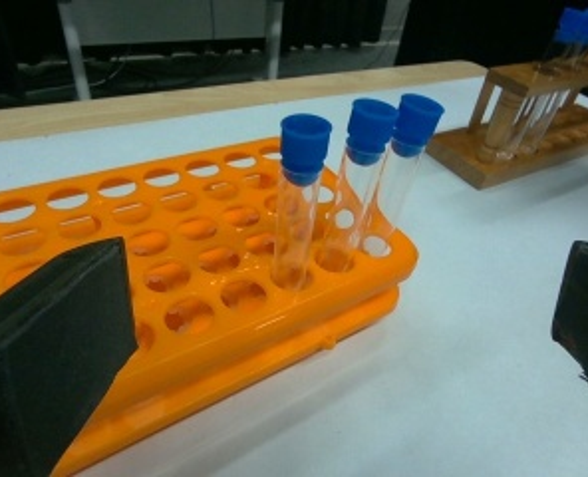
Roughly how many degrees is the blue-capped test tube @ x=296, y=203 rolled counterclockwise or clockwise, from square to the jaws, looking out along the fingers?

6° clockwise

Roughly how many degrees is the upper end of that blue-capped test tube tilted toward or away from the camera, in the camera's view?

39° toward the camera

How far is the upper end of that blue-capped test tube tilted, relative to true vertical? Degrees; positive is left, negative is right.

1

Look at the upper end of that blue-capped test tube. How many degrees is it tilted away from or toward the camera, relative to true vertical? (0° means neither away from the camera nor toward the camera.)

2° toward the camera

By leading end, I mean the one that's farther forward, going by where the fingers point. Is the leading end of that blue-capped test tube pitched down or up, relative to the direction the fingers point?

down

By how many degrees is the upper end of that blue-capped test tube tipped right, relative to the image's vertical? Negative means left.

7

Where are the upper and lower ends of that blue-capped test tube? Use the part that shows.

x=307, y=114 and x=286, y=289

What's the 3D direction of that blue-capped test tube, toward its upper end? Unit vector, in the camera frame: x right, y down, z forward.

(0.09, -0.73, -0.67)

